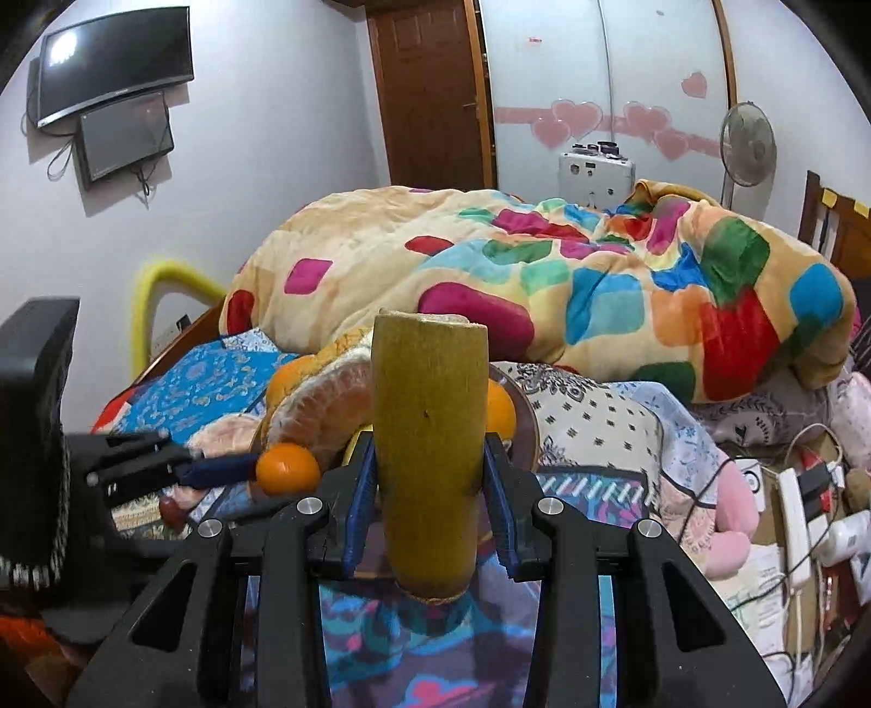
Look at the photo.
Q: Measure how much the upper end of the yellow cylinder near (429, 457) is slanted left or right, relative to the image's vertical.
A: 3° left
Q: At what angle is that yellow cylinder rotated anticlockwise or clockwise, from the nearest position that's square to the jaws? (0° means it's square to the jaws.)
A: 3° anticlockwise
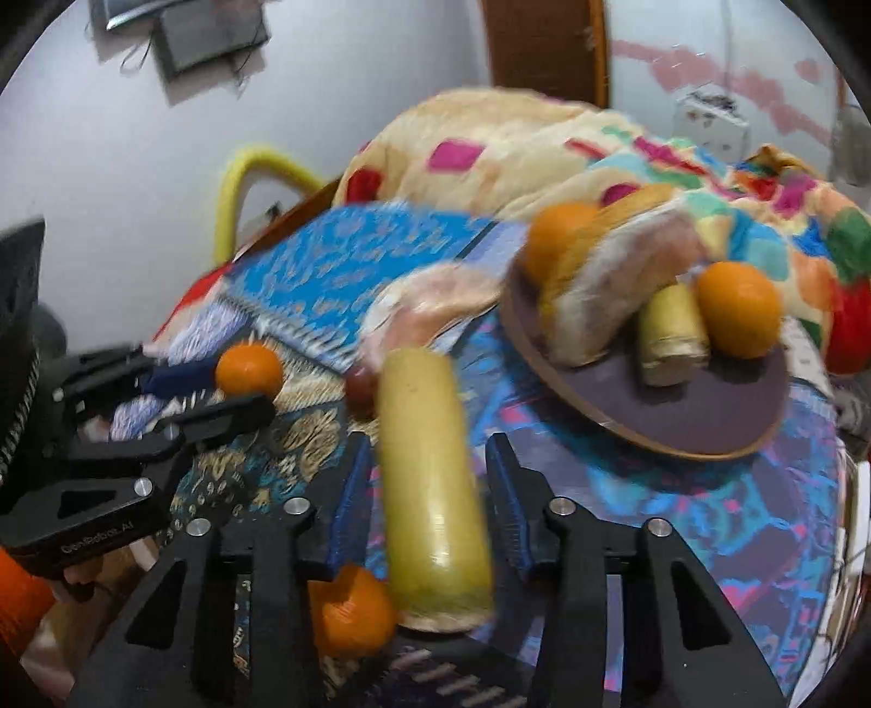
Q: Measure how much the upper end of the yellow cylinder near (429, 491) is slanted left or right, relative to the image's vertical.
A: 6° left
